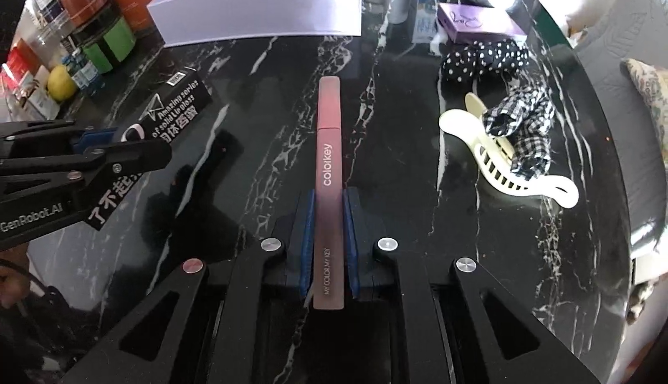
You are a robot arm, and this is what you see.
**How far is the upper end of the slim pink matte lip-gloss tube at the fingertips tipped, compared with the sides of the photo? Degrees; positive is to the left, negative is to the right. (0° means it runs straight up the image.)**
0

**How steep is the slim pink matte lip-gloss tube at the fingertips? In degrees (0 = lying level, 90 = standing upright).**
3°

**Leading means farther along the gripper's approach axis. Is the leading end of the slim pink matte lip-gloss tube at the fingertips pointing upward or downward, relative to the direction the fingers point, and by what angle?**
44° up

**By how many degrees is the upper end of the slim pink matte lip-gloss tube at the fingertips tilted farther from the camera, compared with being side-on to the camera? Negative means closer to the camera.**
20

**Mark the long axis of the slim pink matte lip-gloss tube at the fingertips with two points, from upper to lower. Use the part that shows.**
(327,76) and (329,309)

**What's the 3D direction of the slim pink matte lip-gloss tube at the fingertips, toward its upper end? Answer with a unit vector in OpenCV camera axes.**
(-0.02, -0.96, 0.29)

